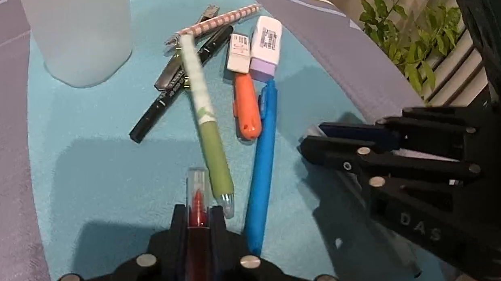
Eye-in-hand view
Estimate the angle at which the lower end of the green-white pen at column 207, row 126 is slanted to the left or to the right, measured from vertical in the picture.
to the right by 14 degrees
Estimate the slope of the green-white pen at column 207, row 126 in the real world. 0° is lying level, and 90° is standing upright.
5 degrees
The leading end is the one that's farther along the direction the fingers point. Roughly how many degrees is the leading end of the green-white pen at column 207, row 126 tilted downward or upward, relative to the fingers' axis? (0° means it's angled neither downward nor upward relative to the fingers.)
upward by 53 degrees
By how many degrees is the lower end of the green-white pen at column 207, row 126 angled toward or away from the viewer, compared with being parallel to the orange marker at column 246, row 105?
away from the viewer by 9 degrees
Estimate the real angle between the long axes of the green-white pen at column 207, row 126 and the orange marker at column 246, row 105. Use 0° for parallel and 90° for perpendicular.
14 degrees
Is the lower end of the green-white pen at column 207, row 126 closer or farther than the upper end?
closer
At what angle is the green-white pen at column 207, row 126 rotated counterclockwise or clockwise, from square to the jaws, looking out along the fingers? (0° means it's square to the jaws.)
counterclockwise by 15 degrees
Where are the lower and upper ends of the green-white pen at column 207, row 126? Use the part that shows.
column 230, row 218 and column 184, row 34
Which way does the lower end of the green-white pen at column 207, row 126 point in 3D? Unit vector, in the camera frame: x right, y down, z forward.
[0.28, 0.89, -0.35]
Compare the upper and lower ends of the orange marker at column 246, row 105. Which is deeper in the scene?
the upper end
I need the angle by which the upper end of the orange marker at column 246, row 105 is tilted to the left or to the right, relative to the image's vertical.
to the left by 8 degrees
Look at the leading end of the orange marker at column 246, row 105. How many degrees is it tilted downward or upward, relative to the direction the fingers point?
upward by 45 degrees
